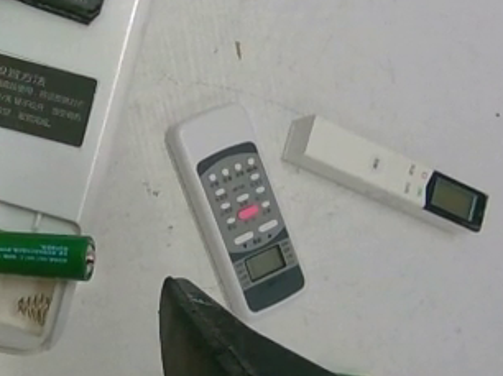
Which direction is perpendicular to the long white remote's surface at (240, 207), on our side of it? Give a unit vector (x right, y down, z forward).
x=0.51, y=-0.07, z=-0.86
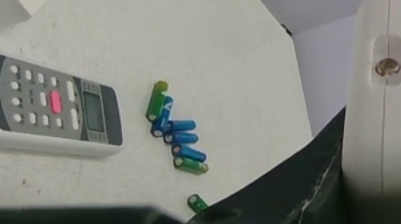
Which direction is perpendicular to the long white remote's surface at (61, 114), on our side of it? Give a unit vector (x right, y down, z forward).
x=0.86, y=-0.29, z=-0.42
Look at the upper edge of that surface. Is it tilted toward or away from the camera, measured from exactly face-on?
Away
